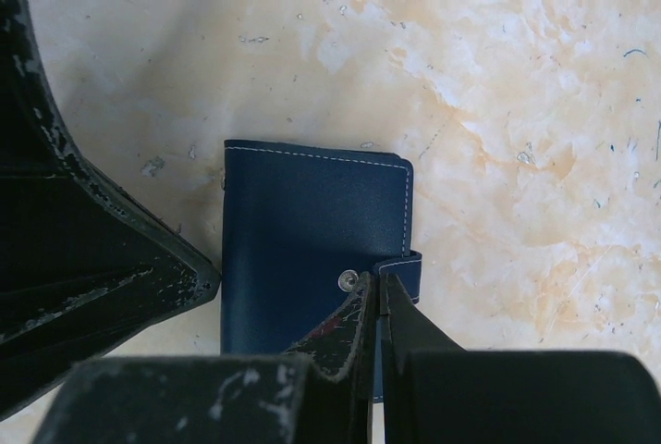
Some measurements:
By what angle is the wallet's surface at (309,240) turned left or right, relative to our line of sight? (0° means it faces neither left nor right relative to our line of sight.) 3° right.
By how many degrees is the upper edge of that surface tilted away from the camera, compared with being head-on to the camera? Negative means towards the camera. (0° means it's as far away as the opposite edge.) -7
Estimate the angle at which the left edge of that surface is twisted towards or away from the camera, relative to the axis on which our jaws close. 14° towards the camera.
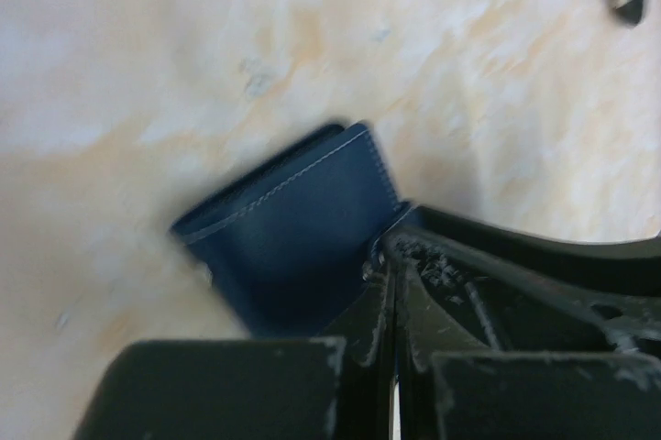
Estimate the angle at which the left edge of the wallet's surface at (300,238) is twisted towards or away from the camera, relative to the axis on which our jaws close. 40° towards the camera.
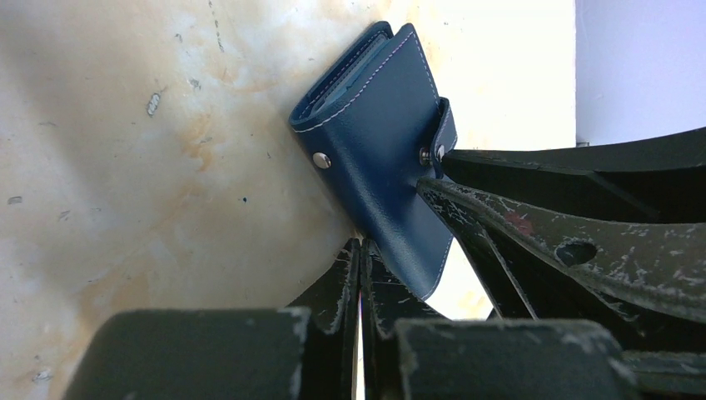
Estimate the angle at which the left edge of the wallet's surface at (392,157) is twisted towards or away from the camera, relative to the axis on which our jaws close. 49° towards the camera.
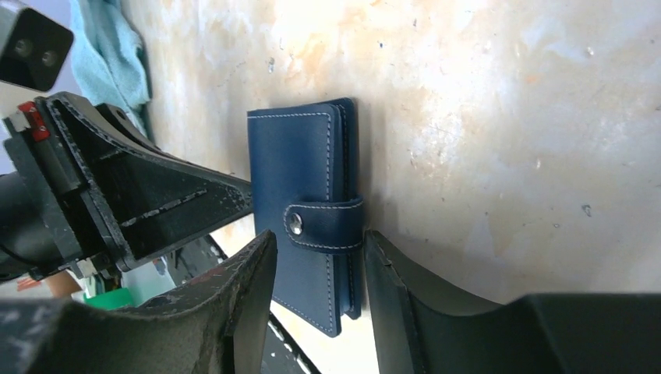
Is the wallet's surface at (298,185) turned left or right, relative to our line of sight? Left.
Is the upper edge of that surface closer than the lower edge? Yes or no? Yes.
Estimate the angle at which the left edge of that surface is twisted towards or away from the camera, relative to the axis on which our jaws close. 46° away from the camera.
